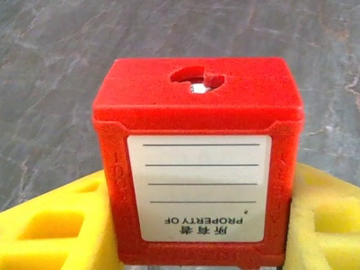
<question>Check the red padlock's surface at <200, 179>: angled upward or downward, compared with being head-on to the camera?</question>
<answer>down</answer>
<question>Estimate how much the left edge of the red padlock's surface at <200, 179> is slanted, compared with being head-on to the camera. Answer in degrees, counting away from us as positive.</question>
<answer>3</answer>
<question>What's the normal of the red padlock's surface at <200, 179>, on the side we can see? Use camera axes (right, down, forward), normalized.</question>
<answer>(-0.09, 0.54, -0.83)</answer>
